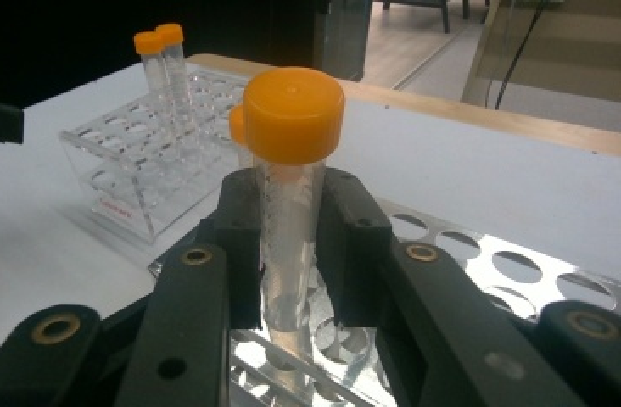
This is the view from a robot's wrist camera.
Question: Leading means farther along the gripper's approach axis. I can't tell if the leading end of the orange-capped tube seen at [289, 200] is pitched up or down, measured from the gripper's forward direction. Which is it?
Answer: Down.

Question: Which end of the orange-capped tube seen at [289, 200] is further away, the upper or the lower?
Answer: Lower.

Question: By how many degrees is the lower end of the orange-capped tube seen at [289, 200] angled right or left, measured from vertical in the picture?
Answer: 1° left.

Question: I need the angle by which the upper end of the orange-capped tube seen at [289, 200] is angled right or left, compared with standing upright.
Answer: 1° right.

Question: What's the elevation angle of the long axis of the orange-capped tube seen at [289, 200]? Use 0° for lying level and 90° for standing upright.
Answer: 81°.

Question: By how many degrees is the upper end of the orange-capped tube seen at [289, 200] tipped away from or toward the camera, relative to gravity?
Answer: 9° toward.

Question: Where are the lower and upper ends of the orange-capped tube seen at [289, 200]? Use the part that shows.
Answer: [286, 331] and [292, 68]

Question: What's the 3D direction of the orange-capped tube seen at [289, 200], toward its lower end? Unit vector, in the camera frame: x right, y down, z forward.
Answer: x=-0.06, y=0.67, z=0.74

